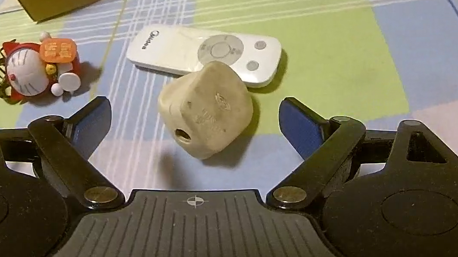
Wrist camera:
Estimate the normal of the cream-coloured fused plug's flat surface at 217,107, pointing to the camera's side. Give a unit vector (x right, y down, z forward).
(0.65, -0.03, -0.76)
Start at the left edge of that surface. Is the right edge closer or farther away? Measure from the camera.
Farther away.
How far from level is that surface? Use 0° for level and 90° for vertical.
56°.
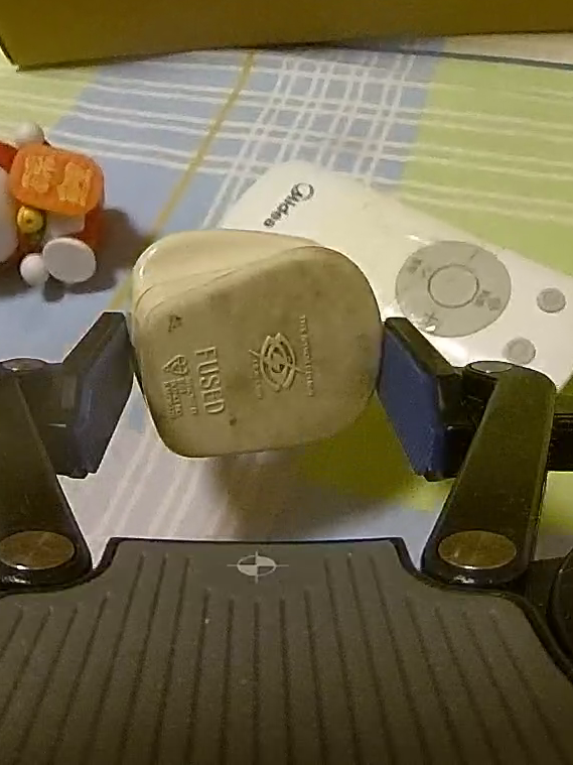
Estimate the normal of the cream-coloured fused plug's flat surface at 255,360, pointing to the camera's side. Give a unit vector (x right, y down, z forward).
(0.17, 0.41, -0.89)
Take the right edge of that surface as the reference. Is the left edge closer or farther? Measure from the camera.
Closer.
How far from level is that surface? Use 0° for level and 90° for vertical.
55°.
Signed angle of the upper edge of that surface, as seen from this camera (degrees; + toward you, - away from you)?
23
